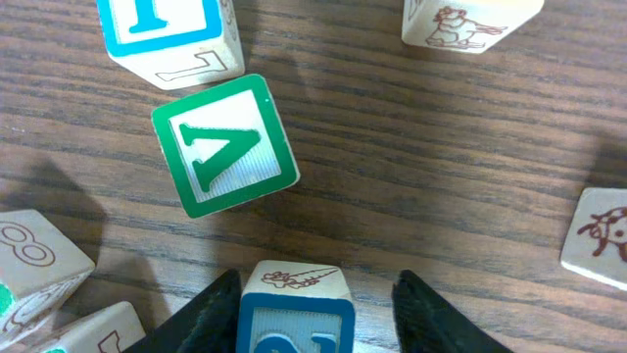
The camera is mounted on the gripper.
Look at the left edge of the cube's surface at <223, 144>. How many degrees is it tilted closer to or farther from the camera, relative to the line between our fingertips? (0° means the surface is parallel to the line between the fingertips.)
1 degree closer
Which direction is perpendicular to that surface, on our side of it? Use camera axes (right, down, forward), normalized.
x=0.02, y=0.00, z=-1.00
